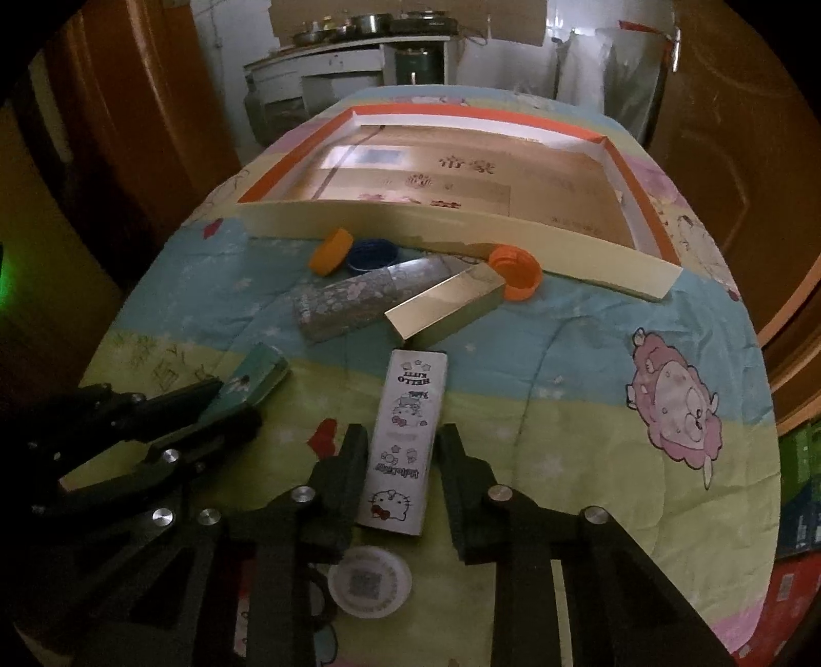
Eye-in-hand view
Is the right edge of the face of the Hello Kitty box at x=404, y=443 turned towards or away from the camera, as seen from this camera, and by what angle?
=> towards by 4 deg
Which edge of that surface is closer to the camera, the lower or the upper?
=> lower
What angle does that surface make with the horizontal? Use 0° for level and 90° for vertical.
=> 1 deg
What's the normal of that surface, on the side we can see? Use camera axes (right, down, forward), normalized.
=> [-0.06, -0.56, -0.83]
